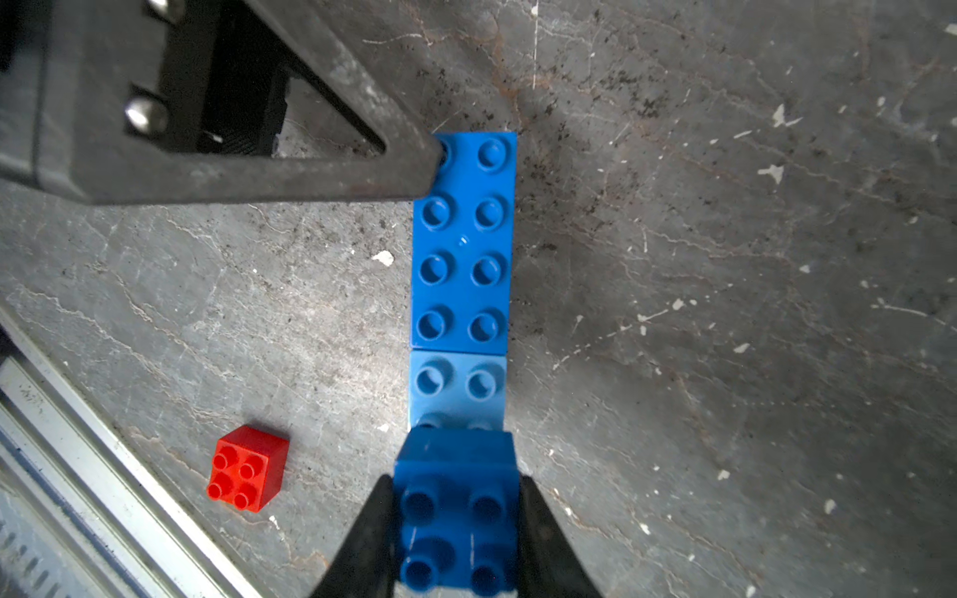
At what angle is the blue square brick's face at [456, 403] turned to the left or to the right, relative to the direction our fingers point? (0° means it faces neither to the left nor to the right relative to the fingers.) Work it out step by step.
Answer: Normal (right, down, forward): (-0.02, 0.07, -1.00)
Fingers: (-0.04, -0.44, 0.90)
Result: To the left by 4 degrees
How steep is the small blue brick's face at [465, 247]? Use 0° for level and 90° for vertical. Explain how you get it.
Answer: Normal (right, down, forward): (0.00, 0.03, -1.00)
Up: (-0.06, 0.07, -1.00)
Result: 4 degrees
